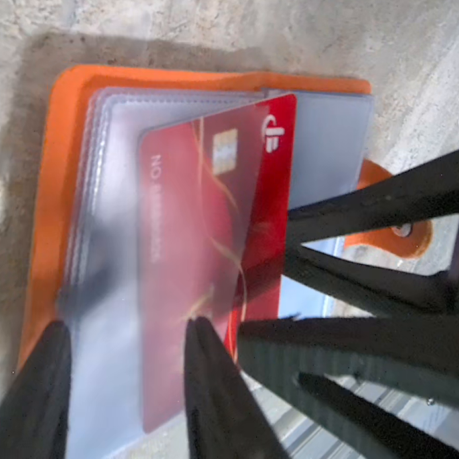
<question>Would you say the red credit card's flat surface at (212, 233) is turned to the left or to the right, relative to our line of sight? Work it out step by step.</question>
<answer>Normal (right, down, forward): [0.69, 0.39, -0.61]
Result: right</answer>
